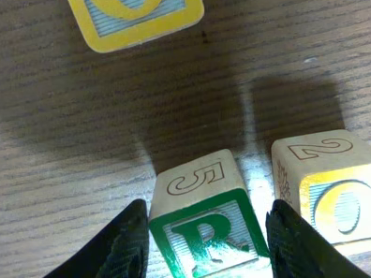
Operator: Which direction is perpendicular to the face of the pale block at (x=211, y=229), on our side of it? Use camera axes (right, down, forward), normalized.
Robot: [-0.02, 0.26, -0.97]
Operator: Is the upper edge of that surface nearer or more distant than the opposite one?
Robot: Nearer.
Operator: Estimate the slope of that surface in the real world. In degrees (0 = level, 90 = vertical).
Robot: 5°.
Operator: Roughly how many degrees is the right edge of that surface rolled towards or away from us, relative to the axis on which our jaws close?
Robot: Away by 3°.
